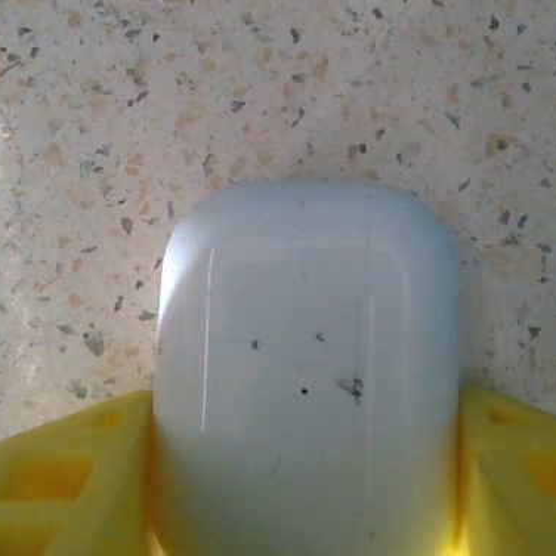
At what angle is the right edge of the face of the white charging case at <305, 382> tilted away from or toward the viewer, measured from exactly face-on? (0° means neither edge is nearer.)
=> 2° toward the viewer
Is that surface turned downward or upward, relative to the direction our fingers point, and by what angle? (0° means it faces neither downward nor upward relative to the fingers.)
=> 36° upward
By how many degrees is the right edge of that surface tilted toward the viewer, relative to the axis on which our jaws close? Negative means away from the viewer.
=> 2
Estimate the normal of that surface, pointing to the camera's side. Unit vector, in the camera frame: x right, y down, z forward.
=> x=-0.07, y=-0.05, z=-1.00
